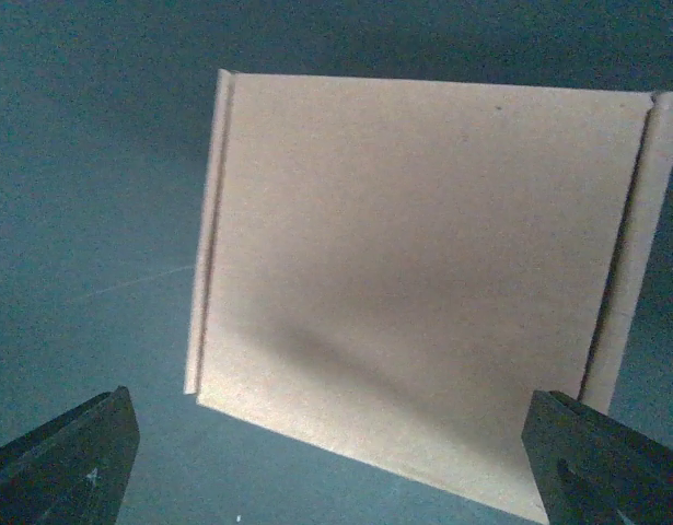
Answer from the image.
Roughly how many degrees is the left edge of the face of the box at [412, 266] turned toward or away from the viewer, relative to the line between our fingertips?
19 deg away
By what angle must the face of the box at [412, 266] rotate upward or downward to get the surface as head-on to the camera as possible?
turn it 4 deg up
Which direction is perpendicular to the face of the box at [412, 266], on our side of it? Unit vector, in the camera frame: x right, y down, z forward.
(-0.31, 0.07, -0.95)
